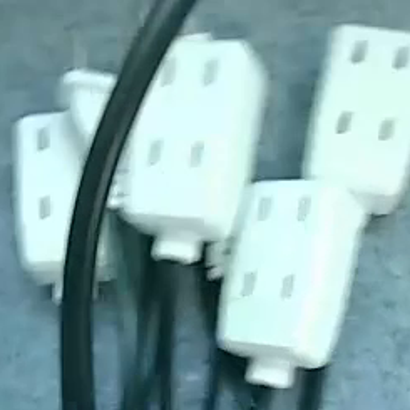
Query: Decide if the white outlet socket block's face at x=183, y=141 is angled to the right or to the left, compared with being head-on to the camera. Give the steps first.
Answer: Normal (right, down, forward): x=-0.16, y=-0.22, z=-0.96
Result: to the left
